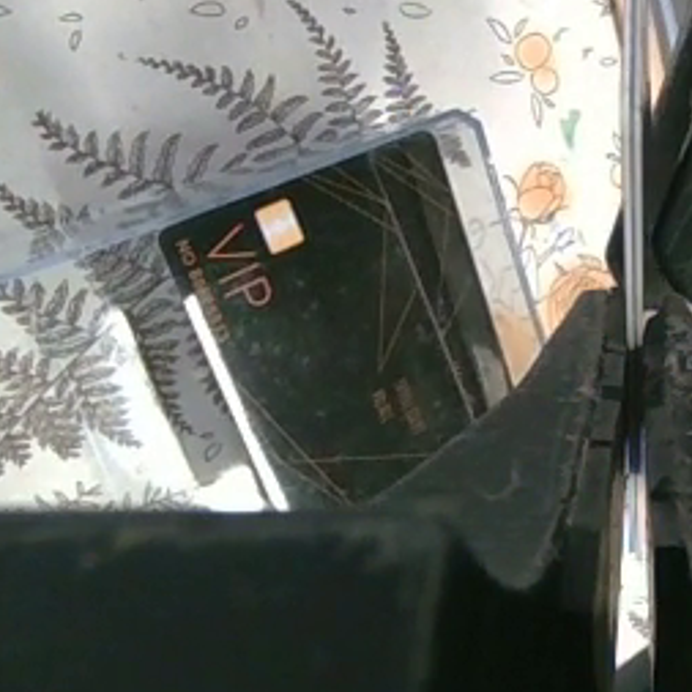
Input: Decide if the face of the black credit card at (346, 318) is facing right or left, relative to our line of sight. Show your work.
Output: Normal (right, down, forward): [0.38, 0.10, -0.92]
Result: right
